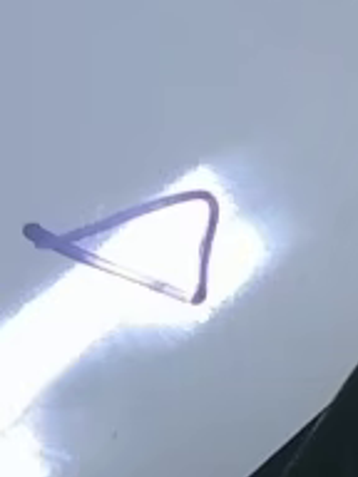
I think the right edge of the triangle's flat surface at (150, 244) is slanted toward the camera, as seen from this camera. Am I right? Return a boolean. false
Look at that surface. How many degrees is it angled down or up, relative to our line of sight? 30° up
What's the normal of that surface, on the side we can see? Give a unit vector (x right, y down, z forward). x=0.20, y=-0.49, z=-0.85
